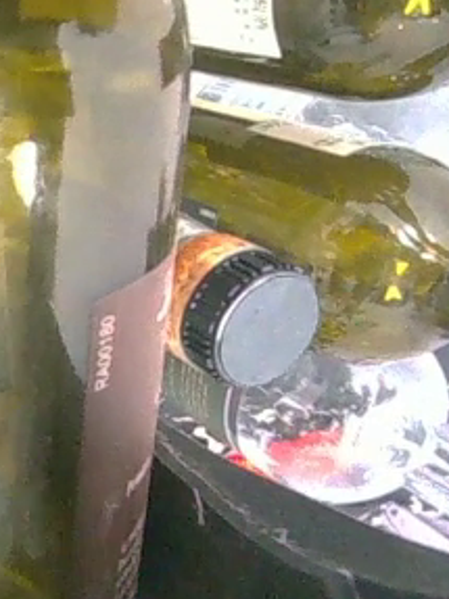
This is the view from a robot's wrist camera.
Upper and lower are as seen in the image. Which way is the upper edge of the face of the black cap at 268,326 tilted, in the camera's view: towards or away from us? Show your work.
Normal (right, down, forward): [0.63, 0.36, -0.68]
Result: Towards
